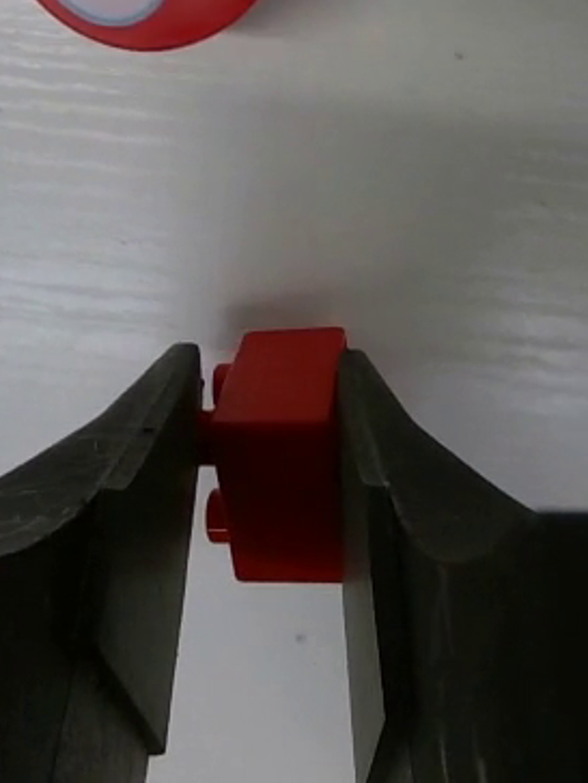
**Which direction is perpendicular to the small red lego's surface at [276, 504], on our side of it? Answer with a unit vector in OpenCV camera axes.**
x=-0.09, y=0.49, z=-0.86

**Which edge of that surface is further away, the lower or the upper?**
Lower.

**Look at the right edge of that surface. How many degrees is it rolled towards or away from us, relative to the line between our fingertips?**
4° towards.

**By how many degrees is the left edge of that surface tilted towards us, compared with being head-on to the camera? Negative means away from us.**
-8

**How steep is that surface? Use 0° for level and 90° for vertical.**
4°.

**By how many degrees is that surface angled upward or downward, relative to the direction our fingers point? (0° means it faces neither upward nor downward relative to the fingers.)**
29° up.

